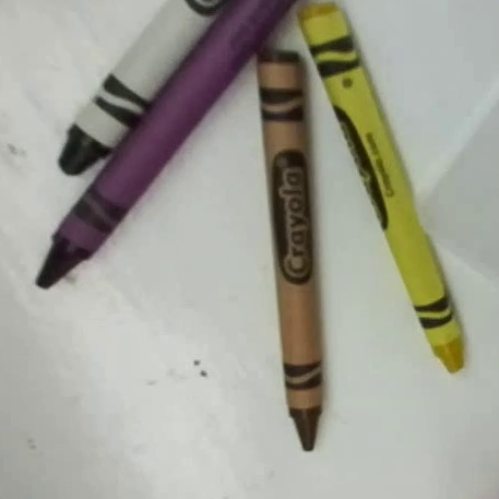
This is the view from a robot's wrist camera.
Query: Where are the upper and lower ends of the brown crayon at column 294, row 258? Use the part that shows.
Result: column 277, row 50 and column 309, row 450
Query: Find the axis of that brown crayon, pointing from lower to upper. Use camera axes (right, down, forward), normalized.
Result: (-0.06, -0.97, -0.23)
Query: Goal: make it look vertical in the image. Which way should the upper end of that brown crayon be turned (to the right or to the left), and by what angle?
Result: turn it 5° right
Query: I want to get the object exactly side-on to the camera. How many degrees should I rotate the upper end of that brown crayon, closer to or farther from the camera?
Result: turn it 15° farther from the camera
